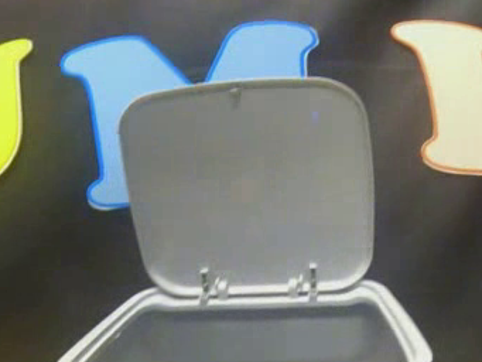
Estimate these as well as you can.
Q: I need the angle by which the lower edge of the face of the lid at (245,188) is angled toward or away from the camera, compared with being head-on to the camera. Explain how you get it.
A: Normal (right, down, forward): (-0.08, 0.07, -0.99)
Result: away by 5°
